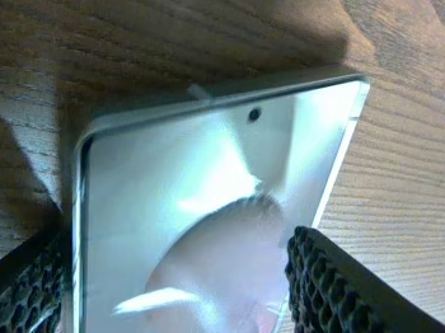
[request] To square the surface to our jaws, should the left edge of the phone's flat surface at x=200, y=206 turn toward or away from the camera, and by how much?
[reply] Turn it 29° away from the camera.
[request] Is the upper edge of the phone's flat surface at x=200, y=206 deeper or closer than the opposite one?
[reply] Closer.
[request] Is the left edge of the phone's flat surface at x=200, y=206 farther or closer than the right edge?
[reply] Closer.
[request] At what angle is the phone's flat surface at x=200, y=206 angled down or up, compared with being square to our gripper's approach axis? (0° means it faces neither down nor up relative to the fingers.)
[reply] 3° down.
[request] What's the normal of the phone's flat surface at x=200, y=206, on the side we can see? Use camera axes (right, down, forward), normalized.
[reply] x=0.55, y=0.53, z=-0.64
